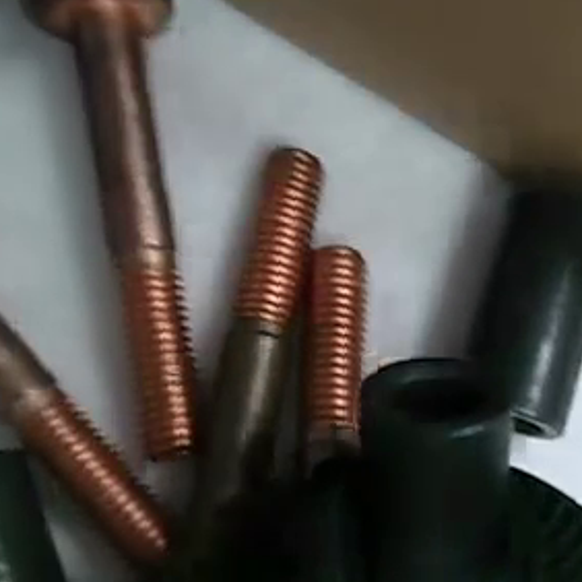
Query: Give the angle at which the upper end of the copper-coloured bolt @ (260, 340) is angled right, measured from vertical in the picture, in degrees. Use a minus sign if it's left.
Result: 12
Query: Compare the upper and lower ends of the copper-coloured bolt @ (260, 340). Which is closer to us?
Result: Lower.
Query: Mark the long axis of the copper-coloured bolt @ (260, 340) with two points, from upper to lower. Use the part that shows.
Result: (299, 149) and (219, 533)
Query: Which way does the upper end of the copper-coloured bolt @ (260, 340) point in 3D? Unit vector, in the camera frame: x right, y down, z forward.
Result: (0.19, -0.93, 0.32)
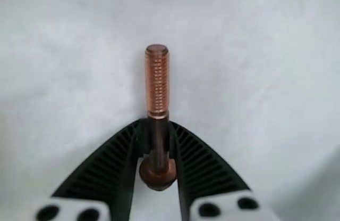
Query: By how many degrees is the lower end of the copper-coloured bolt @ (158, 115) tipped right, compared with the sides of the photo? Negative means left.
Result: 1
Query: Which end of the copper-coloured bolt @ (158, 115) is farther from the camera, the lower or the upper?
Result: Lower.
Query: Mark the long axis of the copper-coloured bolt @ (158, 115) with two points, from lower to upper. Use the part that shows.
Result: (159, 190) and (156, 44)
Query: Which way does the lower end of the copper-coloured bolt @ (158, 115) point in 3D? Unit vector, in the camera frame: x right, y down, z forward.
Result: (-0.01, 0.88, 0.47)
